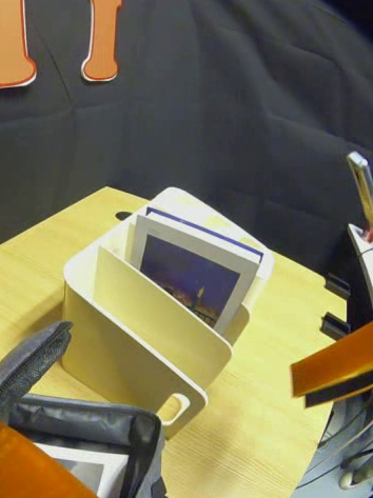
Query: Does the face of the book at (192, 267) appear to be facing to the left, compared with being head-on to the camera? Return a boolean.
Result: true
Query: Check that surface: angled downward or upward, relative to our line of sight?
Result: down
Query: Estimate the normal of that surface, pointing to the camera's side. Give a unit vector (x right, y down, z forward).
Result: x=-0.33, y=0.35, z=-0.88
